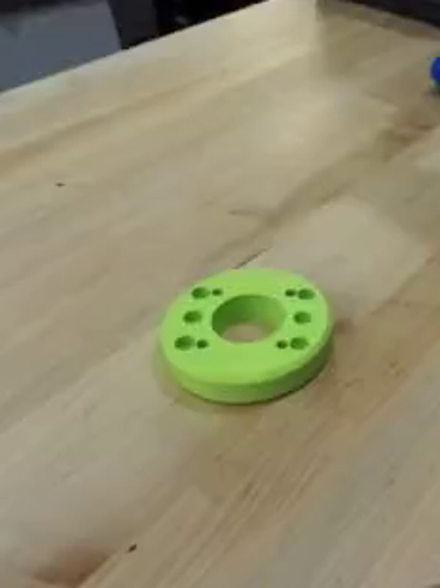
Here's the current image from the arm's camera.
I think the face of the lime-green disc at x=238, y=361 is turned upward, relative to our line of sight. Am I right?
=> yes
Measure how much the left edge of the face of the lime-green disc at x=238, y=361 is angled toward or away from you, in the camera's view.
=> away from me by 9 degrees
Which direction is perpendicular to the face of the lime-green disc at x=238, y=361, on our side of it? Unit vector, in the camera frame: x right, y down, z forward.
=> x=-0.12, y=-0.74, z=-0.66
